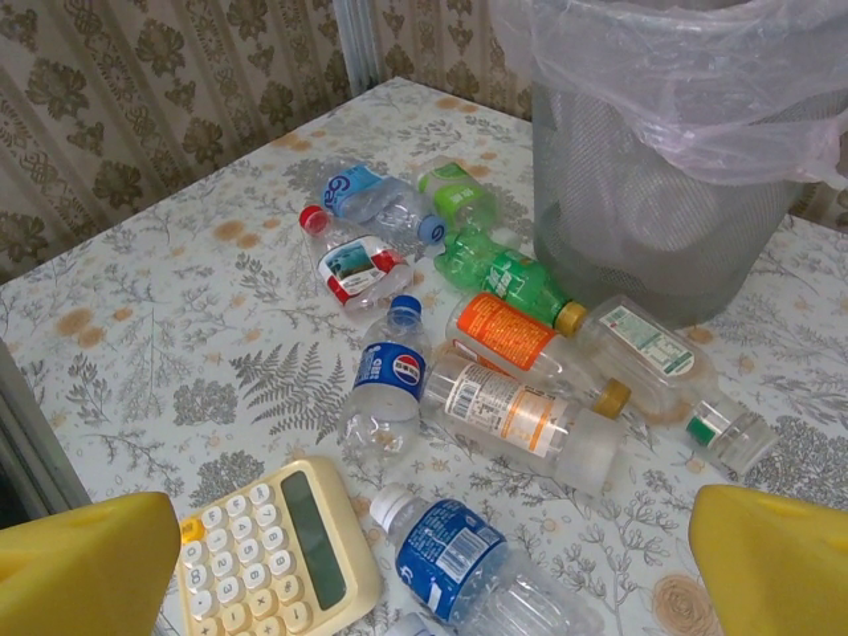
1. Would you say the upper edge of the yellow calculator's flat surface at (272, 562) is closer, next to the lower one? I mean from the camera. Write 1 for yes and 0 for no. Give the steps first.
Normal (right, down, forward): [-0.08, -0.67, -0.73]
Result: 0
